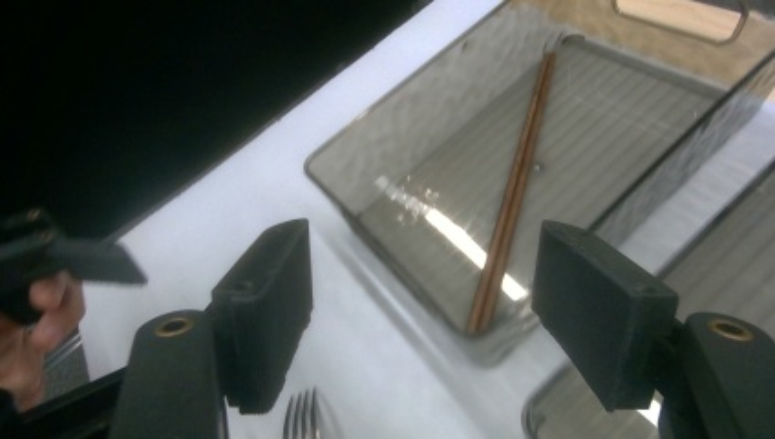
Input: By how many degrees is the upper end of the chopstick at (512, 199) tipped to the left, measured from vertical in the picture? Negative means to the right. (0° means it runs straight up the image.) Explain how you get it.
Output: Ends: upper (551, 51); lower (475, 335)
Result: -15
